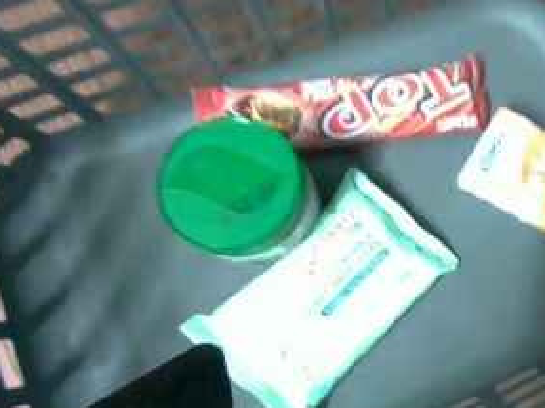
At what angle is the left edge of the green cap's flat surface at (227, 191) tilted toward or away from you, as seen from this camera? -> 11° away
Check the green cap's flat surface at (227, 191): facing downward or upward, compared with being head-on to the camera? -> up
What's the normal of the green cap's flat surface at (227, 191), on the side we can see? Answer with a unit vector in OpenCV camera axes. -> (-0.13, -0.28, -0.95)
